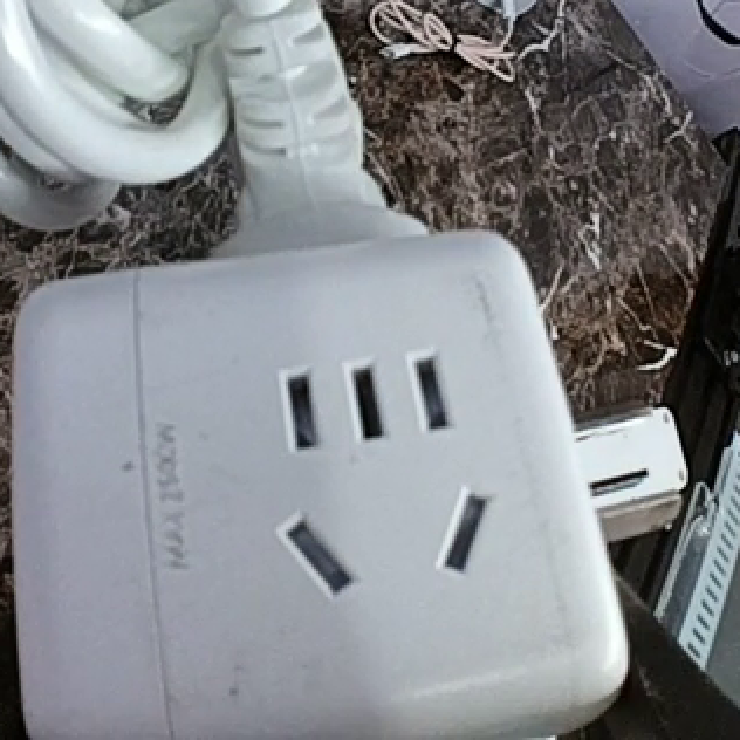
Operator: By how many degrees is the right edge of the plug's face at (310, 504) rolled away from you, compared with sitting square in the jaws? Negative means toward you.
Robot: 3
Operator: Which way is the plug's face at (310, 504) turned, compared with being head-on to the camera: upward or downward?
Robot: up
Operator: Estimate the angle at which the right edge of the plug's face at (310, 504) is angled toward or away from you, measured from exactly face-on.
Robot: 0 deg
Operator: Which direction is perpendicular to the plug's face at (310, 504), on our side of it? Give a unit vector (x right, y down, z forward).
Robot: x=0.07, y=-0.36, z=-0.93
